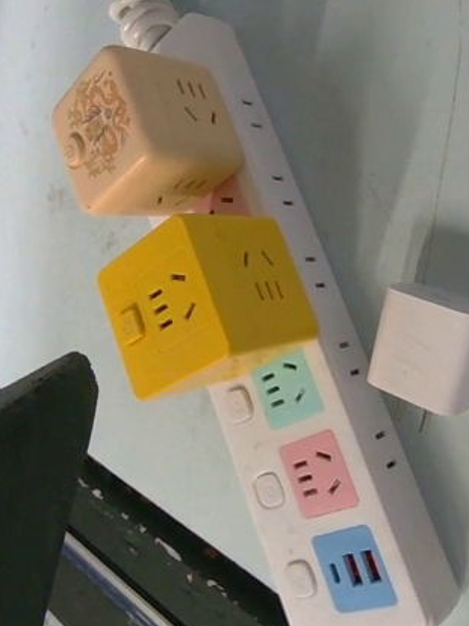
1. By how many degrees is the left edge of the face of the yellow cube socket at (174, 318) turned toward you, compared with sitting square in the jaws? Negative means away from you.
-35
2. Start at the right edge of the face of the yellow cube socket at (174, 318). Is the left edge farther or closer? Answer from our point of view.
Farther
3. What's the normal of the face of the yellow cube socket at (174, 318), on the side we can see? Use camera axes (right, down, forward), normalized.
(-0.64, 0.06, -0.76)
